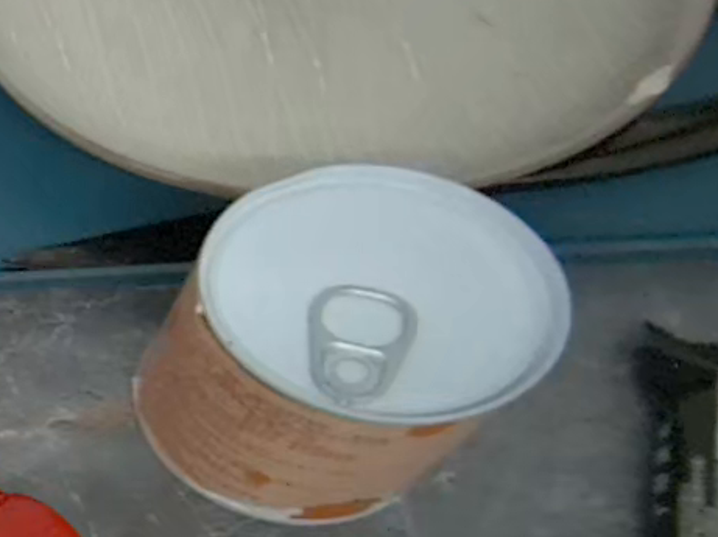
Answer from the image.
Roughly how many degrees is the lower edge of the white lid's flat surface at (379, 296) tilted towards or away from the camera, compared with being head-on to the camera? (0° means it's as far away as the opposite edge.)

Towards the camera by 32°.

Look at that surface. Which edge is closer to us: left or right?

The left edge.

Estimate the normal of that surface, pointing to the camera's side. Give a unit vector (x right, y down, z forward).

x=0.30, y=-0.52, z=-0.80

